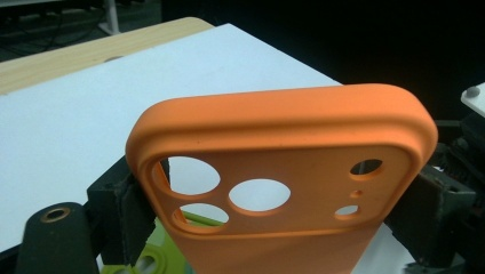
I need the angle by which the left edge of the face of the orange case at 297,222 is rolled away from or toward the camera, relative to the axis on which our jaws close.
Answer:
Away from the camera by 1 degree.
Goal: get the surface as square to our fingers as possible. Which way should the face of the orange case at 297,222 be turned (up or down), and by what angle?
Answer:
Turn it up by 24 degrees.
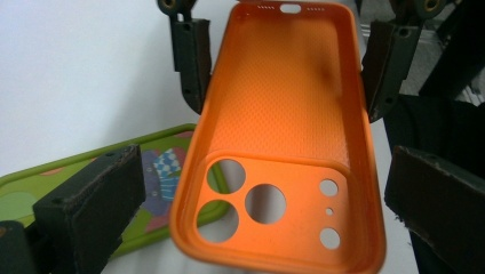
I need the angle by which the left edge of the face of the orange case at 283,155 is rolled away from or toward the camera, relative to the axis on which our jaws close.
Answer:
Away from the camera by 1 degree.
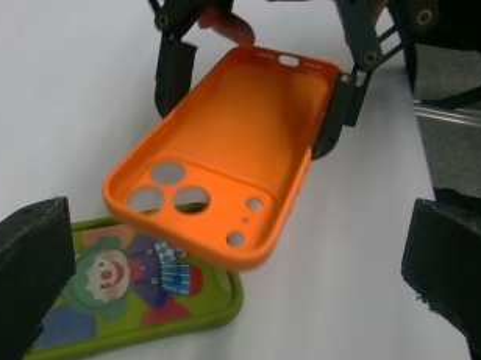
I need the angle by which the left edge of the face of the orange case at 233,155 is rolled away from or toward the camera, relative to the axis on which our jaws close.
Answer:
Toward the camera by 1 degree.
